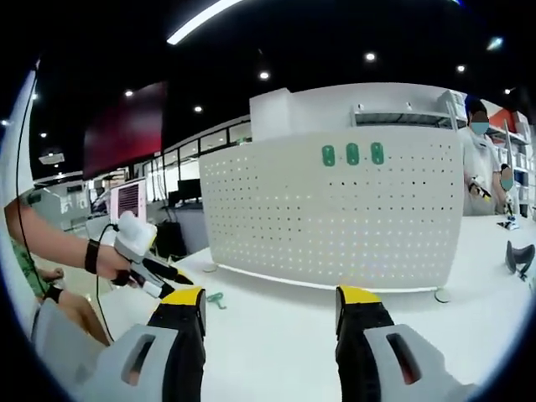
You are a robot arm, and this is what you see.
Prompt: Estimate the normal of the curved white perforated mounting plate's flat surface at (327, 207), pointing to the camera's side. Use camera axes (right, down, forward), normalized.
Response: (-0.48, 0.15, -0.86)

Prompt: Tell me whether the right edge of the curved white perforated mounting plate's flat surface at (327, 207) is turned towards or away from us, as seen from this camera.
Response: towards

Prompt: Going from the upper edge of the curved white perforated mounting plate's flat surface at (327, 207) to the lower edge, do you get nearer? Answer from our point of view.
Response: no

